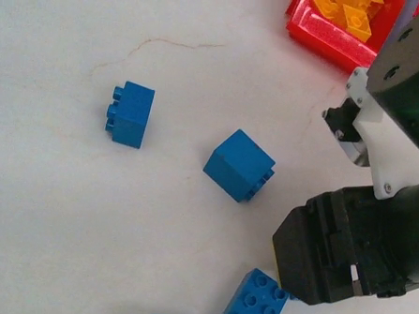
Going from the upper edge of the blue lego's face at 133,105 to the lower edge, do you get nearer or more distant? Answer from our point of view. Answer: Nearer
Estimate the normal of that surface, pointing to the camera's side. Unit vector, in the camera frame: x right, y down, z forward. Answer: (0.26, -0.49, -0.83)
